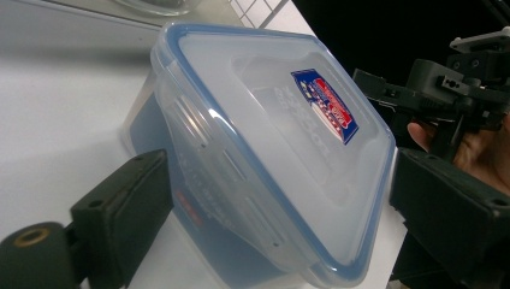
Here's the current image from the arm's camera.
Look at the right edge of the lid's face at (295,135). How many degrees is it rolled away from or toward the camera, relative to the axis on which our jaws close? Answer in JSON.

{"direction": "away", "degrees": 38}

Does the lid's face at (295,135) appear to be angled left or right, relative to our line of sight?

Right.

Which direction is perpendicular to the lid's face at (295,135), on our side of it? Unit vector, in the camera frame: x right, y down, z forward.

(0.62, -0.50, -0.60)

